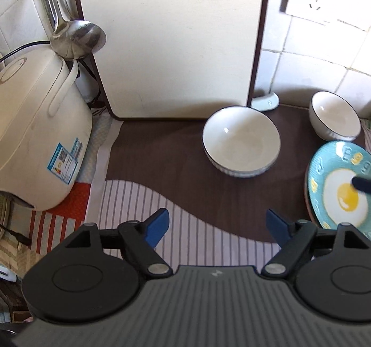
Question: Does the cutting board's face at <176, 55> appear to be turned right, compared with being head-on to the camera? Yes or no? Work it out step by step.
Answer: Normal (right, down, forward): x=-0.12, y=0.84, z=-0.53
Result: no

